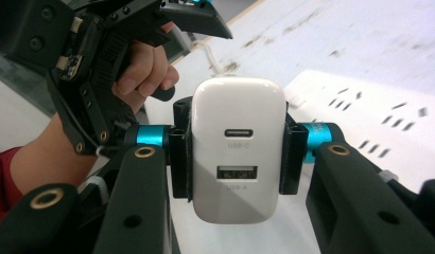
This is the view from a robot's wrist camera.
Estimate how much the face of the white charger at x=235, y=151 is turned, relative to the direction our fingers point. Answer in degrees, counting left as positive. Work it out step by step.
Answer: Normal (right, down, forward): x=0.00, y=0.20, z=-0.98
Fingers: x=-0.04, y=-0.31, z=0.95
Result: 2
